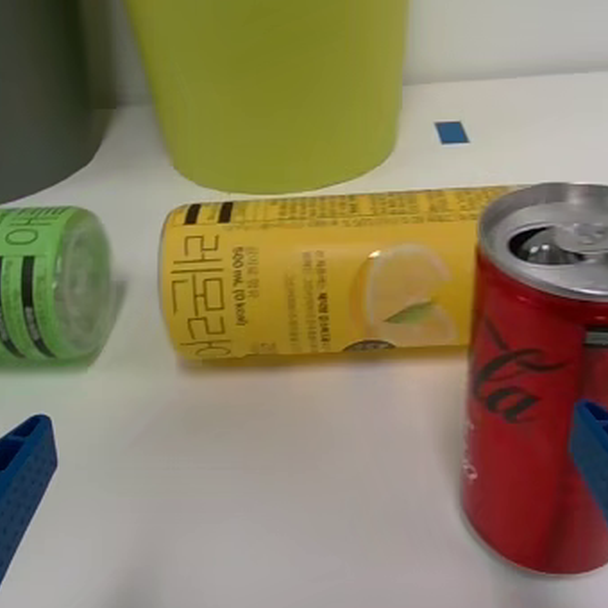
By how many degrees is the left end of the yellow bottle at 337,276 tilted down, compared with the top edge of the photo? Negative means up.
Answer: 5
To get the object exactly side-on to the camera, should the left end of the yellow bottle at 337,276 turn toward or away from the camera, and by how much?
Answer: 0°
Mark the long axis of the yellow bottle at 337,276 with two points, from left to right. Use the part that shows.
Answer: 160,291 and 516,260
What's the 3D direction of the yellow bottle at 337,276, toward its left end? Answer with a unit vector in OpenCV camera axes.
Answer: (-1.00, 0.08, 0.05)
